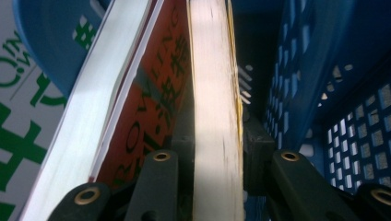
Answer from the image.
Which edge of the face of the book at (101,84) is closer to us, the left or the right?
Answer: The right edge
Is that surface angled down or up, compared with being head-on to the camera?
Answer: Up
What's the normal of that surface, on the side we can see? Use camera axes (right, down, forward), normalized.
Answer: [-0.16, -0.39, -0.91]
